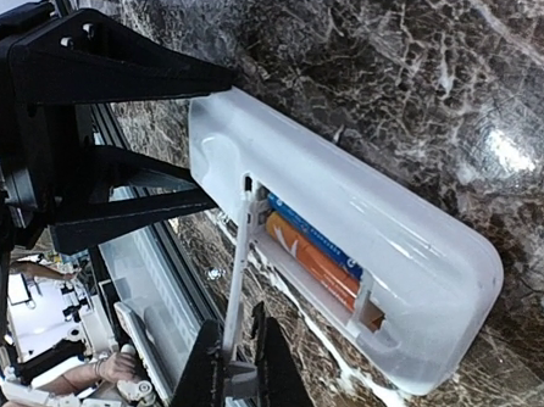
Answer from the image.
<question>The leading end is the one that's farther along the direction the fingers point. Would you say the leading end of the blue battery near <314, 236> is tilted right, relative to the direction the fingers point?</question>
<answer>No</answer>
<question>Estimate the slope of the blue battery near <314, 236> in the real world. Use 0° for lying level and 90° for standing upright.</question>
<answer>0 deg</answer>
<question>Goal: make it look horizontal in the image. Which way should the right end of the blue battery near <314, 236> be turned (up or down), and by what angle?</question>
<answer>Turn it 40 deg up</answer>
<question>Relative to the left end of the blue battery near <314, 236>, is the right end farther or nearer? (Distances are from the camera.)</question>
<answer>Nearer</answer>
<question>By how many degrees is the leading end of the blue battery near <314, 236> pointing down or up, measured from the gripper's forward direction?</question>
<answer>1 deg down</answer>
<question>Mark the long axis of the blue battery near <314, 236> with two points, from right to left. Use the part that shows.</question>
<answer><362, 276> and <267, 196></answer>
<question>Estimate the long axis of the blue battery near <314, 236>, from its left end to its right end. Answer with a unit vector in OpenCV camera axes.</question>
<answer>x=0.57, y=0.49, z=-0.65</answer>
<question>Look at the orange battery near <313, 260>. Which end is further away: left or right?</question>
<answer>Left</answer>
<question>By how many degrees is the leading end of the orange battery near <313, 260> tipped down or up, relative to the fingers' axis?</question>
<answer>0 deg</answer>
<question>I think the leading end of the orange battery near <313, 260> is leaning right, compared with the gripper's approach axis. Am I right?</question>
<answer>No</answer>
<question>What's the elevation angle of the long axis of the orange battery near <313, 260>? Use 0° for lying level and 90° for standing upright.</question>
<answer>0 deg</answer>
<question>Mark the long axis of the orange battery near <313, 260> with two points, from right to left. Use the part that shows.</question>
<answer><360, 302> and <267, 218></answer>
